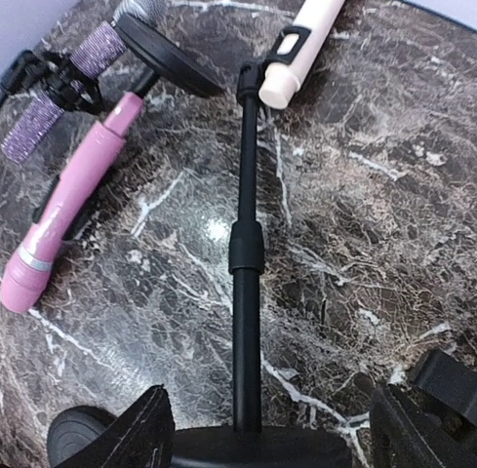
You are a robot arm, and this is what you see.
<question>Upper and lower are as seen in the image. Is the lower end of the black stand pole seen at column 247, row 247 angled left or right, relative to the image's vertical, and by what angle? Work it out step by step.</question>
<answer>Ends: lower column 245, row 432; upper column 253, row 63
Result: left by 1°</answer>
